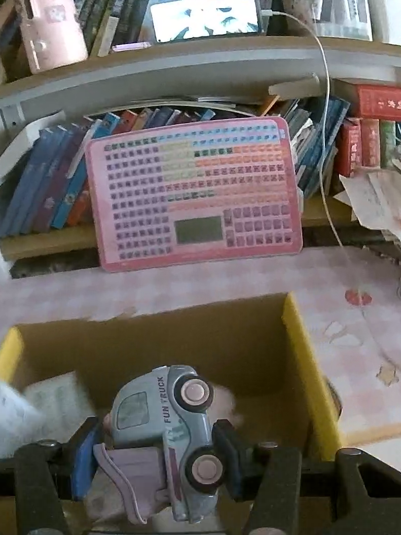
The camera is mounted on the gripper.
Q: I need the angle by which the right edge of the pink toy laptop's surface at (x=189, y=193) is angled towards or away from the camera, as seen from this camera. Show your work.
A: Normal (right, down, forward): (-0.02, 0.11, -0.99)
Result: 3° towards
